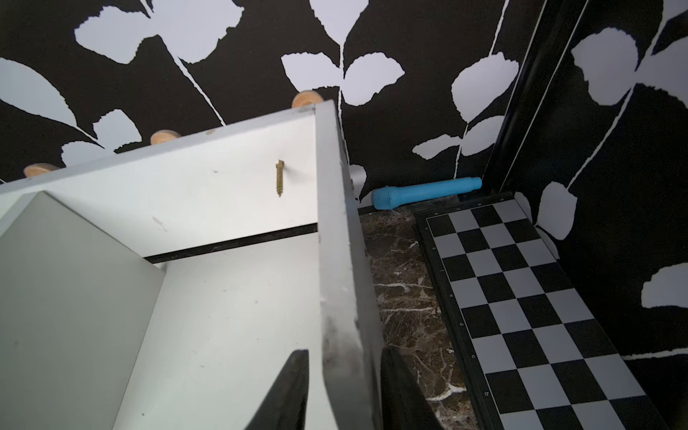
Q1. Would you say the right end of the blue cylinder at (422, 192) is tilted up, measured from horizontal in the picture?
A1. Yes.

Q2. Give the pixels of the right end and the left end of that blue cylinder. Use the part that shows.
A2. (481, 181) and (371, 202)

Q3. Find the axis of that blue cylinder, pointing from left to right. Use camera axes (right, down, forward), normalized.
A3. [0.98, -0.17, 0.06]

